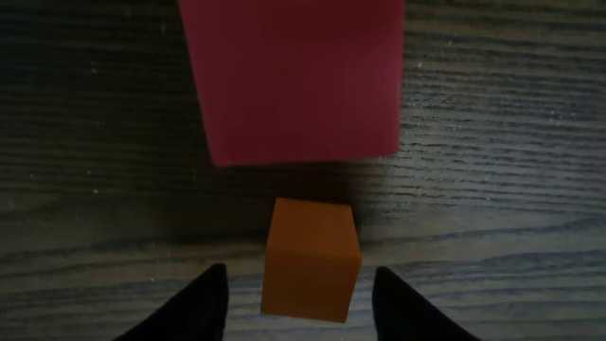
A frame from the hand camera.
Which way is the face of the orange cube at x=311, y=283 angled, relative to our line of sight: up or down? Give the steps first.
Normal (right, down, forward): [-0.04, 0.38, -0.93]
Result: Down
